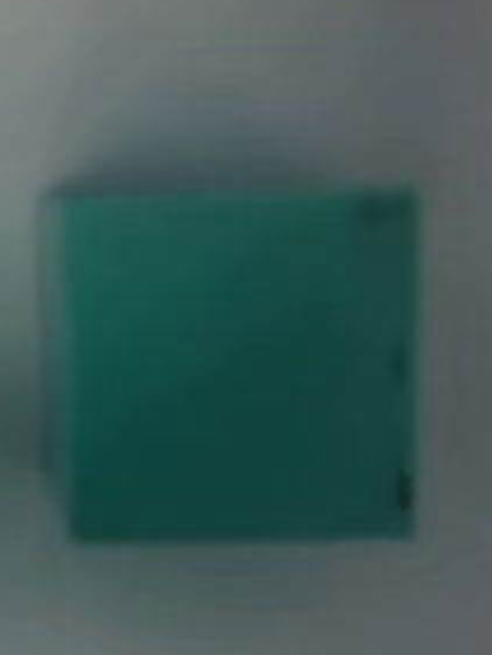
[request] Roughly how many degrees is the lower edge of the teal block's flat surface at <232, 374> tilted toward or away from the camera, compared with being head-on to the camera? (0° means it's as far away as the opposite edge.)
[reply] away from the camera by 3 degrees
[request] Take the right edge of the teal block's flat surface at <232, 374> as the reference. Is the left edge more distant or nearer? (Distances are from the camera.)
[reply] nearer
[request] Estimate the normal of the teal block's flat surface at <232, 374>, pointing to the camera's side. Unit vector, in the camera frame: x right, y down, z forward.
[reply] x=0.18, y=0.01, z=-0.98
